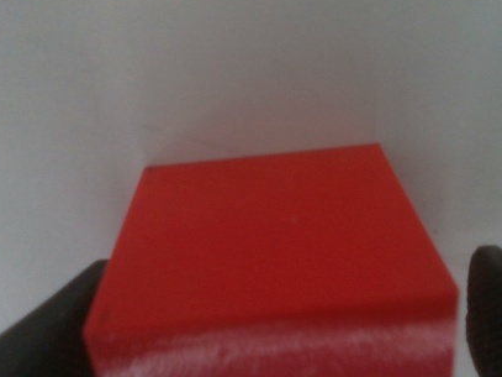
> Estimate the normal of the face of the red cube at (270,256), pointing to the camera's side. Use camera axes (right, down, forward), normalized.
[-0.07, -0.84, -0.55]
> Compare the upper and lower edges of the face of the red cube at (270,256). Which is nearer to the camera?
the lower edge
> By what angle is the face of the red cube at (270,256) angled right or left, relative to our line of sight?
left by 4 degrees
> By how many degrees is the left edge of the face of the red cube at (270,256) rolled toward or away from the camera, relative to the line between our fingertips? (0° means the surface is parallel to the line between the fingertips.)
0 degrees
